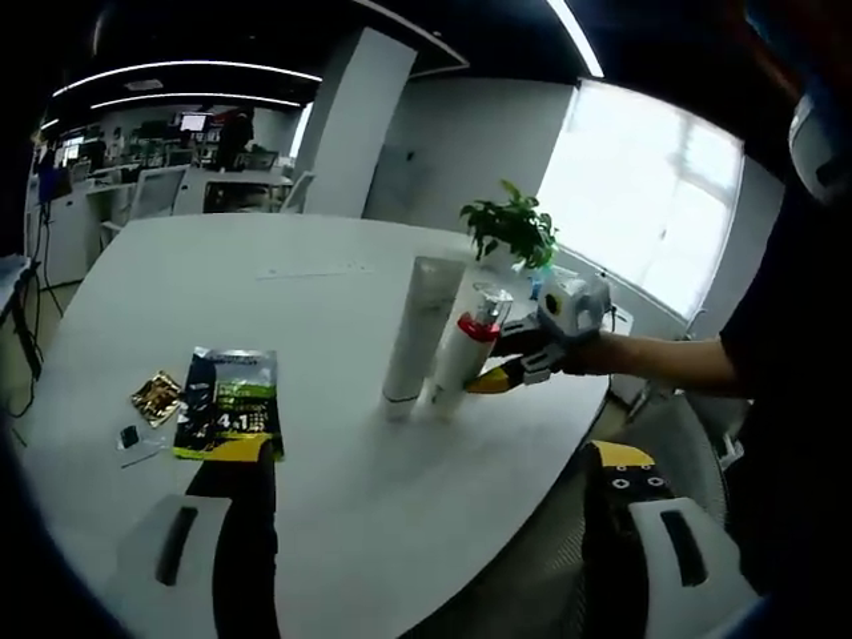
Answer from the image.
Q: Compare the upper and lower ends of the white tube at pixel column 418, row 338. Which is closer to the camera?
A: Upper.
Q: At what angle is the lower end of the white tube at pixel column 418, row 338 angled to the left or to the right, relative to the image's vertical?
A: Left by 17 degrees.
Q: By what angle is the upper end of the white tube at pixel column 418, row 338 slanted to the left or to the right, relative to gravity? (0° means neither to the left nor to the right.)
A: Left by 2 degrees.
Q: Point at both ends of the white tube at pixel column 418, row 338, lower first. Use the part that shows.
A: column 393, row 419 and column 443, row 256
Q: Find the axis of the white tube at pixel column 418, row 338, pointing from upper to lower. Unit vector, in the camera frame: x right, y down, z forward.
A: [-0.27, 0.87, 0.42]
